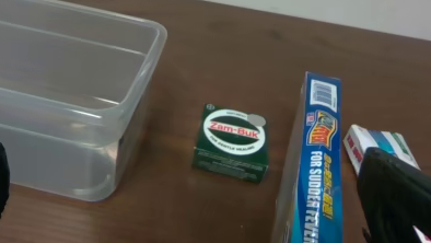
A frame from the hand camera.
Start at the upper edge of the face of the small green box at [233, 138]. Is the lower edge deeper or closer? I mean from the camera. closer
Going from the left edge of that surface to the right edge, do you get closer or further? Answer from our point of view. further
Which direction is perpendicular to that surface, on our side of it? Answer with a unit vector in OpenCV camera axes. [0.17, -0.69, -0.71]
